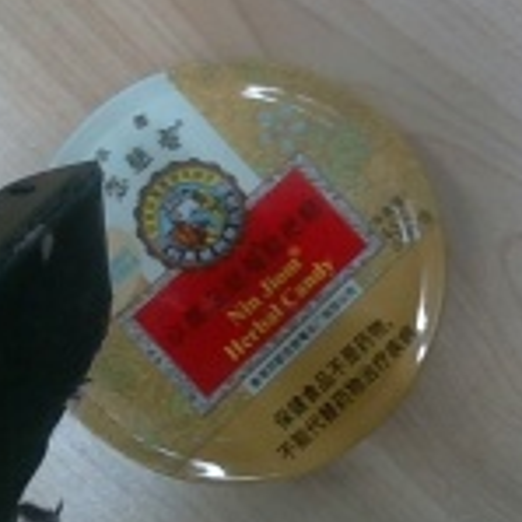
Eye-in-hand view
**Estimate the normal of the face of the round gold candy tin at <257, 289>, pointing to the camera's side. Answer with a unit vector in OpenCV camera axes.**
(0.00, 0.02, -1.00)

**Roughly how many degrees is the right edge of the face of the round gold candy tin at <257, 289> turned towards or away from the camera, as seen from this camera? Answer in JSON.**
{"direction": "none", "degrees": 0}

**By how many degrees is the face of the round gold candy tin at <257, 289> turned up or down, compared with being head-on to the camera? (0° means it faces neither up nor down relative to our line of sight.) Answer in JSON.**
{"direction": "down", "degrees": 3}

